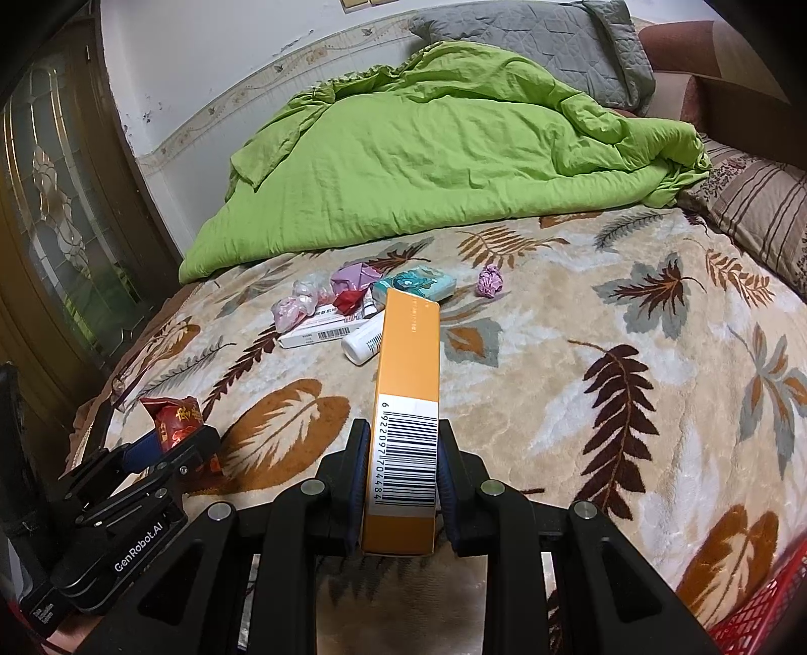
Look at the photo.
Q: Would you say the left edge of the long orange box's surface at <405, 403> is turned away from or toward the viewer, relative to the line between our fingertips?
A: toward
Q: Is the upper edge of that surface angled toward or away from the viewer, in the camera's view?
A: away
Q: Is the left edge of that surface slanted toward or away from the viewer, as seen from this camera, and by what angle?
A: 14 deg toward
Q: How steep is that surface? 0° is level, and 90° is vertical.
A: 34 deg
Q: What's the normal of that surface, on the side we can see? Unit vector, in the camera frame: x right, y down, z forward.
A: x=0.22, y=-0.50, z=-0.84
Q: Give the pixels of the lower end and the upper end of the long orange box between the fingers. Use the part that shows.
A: <394, 556> and <413, 288>
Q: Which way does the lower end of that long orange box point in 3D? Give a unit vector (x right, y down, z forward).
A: x=-0.06, y=0.86, z=-0.51
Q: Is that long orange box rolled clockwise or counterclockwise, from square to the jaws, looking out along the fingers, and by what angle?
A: 5 deg CW
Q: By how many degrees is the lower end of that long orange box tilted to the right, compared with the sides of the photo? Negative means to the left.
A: -4
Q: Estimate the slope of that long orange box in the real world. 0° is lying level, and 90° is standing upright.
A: 20 deg
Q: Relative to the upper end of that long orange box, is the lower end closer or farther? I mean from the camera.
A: closer
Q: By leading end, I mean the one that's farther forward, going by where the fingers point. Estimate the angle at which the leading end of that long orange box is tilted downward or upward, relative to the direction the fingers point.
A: 48 deg up
